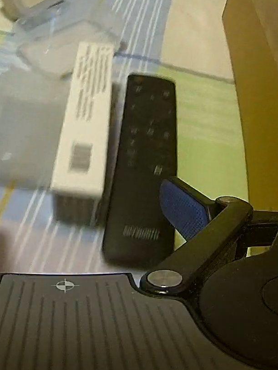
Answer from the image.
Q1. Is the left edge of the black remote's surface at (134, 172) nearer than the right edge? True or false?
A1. True

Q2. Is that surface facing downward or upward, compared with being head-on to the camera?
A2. Upward

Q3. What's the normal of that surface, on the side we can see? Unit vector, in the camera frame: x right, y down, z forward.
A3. (0.22, -0.52, -0.83)

